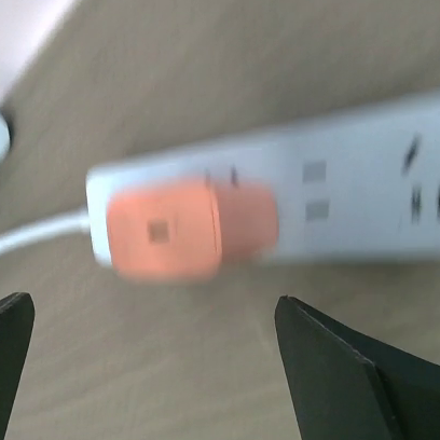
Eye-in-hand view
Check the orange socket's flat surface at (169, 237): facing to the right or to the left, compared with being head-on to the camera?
left
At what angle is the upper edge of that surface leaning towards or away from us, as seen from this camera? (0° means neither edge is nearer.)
towards by 6°
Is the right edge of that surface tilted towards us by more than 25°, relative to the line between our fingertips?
yep
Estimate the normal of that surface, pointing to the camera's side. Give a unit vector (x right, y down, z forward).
x=-0.46, y=0.05, z=-0.89
